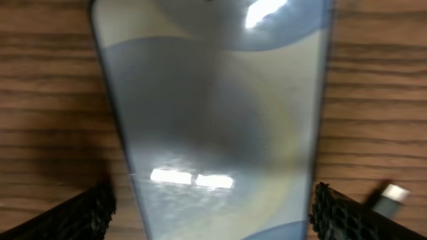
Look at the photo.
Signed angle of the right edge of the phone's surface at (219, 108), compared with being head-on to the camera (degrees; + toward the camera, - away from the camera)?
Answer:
-6
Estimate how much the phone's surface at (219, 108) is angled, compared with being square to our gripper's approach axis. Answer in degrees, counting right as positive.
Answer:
4
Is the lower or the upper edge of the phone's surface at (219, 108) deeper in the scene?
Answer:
lower
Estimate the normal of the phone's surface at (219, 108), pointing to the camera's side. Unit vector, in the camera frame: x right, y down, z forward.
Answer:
[0.07, 0.35, -0.93]
